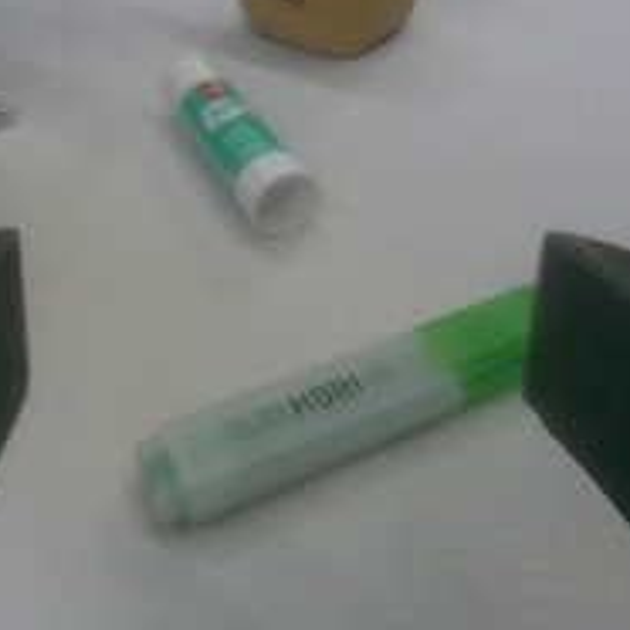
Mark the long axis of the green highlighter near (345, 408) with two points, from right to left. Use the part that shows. (550, 320) and (146, 492)
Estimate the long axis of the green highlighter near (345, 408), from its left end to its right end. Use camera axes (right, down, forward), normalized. [0.87, -0.34, 0.36]
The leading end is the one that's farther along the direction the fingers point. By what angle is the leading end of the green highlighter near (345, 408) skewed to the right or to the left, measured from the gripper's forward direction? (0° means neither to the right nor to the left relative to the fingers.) 69° to the right
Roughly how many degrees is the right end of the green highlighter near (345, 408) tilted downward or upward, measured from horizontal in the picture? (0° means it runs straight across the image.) 23° upward
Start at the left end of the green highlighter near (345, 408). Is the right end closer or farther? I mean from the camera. farther
